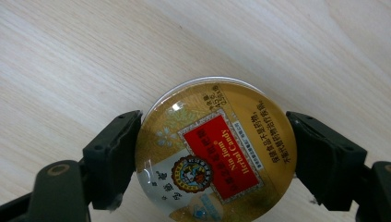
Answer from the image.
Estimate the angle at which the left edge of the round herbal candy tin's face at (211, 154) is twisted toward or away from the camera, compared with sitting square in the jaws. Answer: 0 deg
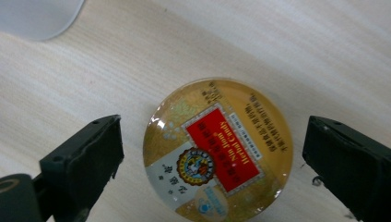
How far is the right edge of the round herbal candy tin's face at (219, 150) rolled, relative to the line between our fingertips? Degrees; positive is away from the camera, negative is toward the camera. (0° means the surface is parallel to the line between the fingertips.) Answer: -3
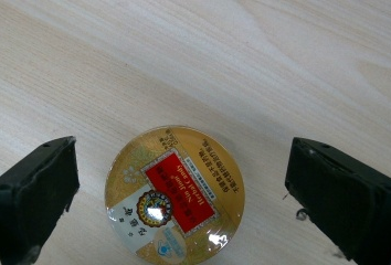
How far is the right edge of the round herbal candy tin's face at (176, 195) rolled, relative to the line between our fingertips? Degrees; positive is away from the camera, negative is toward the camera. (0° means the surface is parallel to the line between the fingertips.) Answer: -2
